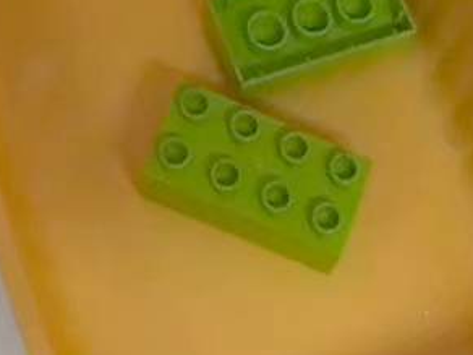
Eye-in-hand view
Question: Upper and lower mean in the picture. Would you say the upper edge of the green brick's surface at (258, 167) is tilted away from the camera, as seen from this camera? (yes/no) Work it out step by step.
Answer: Normal (right, down, forward): [0.08, -0.33, -0.94]
Result: yes

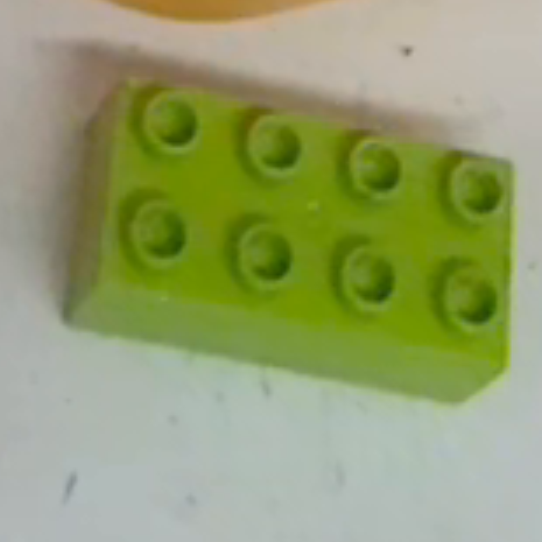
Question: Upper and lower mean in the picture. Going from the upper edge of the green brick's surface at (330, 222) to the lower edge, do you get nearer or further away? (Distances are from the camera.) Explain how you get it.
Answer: Normal (right, down, forward): [0.31, -0.29, -0.90]
Result: nearer

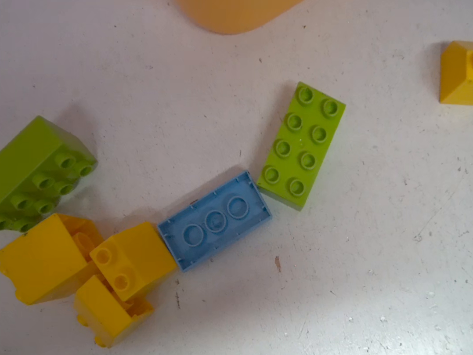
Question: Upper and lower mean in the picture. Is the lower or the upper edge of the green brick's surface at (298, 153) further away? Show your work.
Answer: Normal (right, down, forward): [-0.12, -0.21, -0.97]
Result: upper

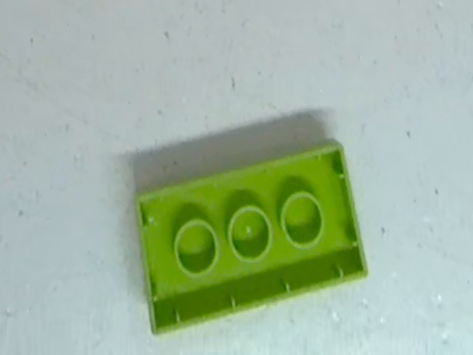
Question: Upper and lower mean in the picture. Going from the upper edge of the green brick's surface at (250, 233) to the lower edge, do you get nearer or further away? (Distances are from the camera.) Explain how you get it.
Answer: Normal (right, down, forward): [0.13, 0.19, -0.97]
Result: further away

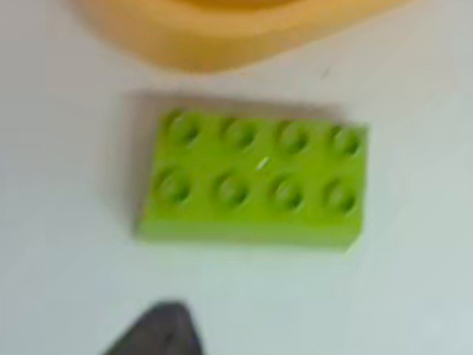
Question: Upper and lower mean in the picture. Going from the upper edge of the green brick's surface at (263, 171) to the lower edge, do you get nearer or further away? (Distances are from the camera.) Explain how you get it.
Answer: Normal (right, down, forward): [0.17, -0.29, -0.94]
Result: nearer

